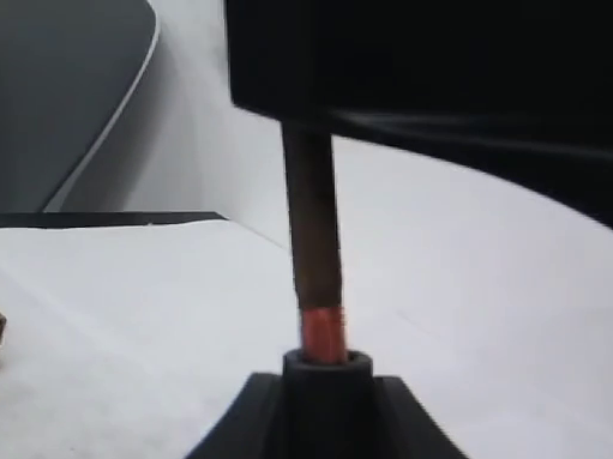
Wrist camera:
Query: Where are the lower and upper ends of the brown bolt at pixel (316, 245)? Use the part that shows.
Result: (325, 365) and (307, 124)
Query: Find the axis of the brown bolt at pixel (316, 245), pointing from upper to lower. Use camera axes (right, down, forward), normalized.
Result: (0.08, 0.98, 0.19)
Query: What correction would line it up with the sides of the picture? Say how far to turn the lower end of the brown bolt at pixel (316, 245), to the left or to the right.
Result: Turn it 4° left
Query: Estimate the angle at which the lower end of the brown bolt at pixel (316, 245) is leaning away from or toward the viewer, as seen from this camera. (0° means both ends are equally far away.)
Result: 13° away
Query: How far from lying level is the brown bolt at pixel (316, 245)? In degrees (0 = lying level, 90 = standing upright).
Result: 66°
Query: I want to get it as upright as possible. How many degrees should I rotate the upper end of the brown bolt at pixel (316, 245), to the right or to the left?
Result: Turn it 24° right
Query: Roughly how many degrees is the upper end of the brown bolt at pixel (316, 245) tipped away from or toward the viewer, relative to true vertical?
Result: 3° away
